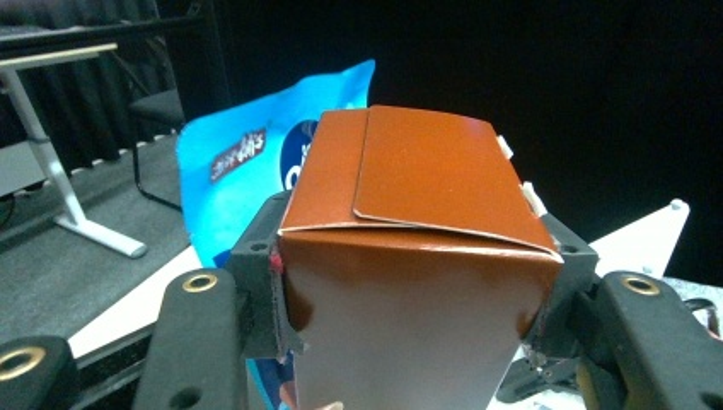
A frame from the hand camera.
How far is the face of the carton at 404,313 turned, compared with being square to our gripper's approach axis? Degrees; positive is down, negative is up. 14
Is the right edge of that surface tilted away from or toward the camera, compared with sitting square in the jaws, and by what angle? 2° toward the camera
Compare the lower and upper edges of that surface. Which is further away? The lower edge
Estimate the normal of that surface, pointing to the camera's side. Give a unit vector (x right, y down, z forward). [-0.04, 0.53, -0.84]
